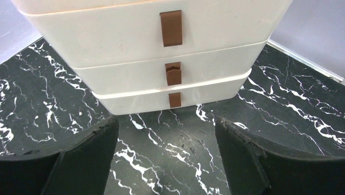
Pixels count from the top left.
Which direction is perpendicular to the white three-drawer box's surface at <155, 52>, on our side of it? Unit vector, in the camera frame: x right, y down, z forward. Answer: x=0.16, y=0.86, z=-0.48
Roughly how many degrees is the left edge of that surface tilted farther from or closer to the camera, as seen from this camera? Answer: 9° closer to the camera
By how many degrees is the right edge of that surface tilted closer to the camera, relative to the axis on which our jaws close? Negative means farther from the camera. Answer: -9
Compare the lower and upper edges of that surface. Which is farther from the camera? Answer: the lower edge
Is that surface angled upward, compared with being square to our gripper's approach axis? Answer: no
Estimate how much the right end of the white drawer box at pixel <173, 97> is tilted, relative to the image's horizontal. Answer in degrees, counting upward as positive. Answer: 9
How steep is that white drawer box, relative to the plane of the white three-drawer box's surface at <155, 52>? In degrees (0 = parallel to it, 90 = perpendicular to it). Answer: 0°
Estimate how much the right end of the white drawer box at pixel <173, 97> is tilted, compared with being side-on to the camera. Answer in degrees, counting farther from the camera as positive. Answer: 4
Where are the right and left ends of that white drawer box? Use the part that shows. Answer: <253, 84> and <96, 110>
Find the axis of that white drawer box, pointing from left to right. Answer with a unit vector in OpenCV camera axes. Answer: x=0.99, y=-0.16, z=0.05
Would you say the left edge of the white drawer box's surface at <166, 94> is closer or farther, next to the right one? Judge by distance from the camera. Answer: closer
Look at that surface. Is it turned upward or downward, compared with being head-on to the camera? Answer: downward
